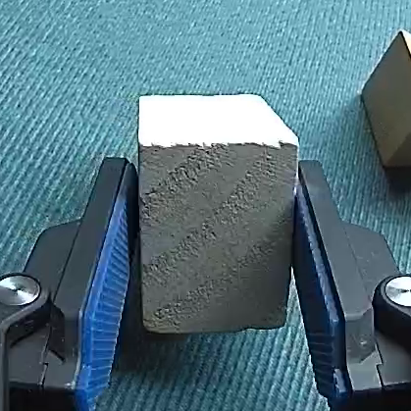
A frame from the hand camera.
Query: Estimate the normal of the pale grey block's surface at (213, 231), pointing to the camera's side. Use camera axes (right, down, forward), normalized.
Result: [0.06, 0.36, -0.93]
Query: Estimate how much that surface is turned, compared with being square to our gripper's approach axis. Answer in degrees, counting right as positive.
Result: 3
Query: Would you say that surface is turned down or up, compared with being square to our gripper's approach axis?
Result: Up
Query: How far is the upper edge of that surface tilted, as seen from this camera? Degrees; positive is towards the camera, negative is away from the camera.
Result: 24
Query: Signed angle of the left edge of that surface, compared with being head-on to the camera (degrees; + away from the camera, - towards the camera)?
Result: -4
